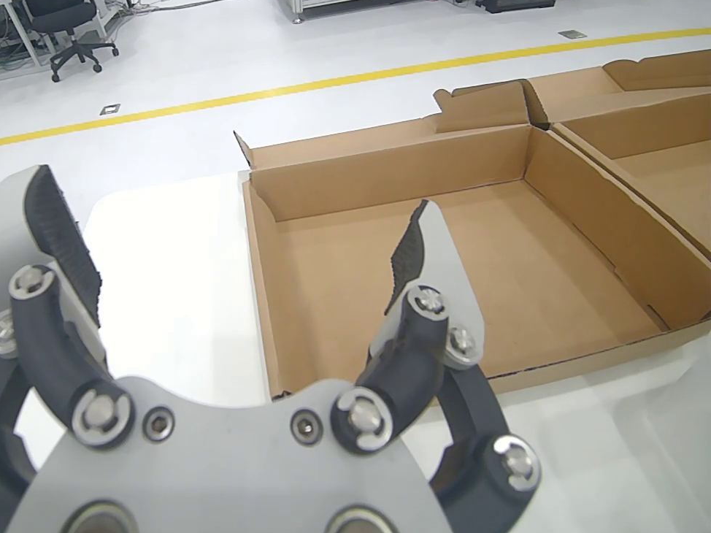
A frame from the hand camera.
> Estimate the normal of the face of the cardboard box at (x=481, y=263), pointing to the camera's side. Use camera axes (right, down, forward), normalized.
[0.06, -0.59, -0.80]
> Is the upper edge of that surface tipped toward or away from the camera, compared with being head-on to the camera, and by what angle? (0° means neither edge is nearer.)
39° away from the camera.
